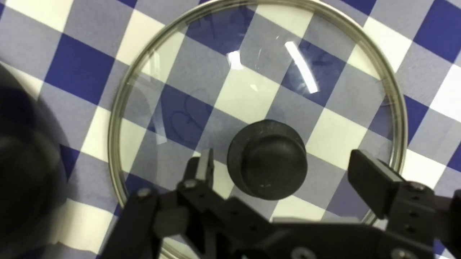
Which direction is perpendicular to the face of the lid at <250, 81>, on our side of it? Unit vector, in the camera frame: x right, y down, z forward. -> [0.06, 0.17, -0.98]
